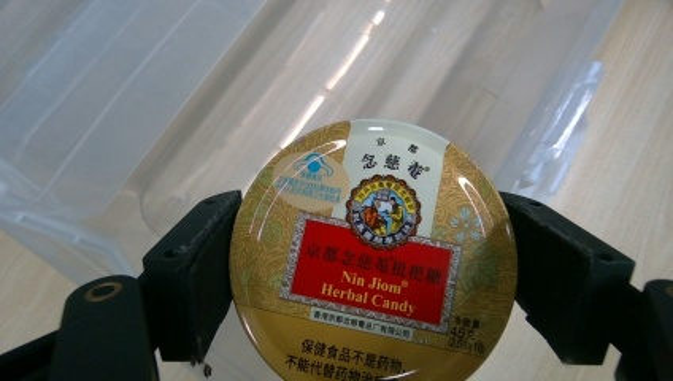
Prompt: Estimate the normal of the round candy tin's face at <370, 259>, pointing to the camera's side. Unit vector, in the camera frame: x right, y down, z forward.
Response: (-0.02, -0.08, -1.00)

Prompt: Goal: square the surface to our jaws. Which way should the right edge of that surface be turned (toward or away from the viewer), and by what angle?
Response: turn it away from the viewer by 1 degree

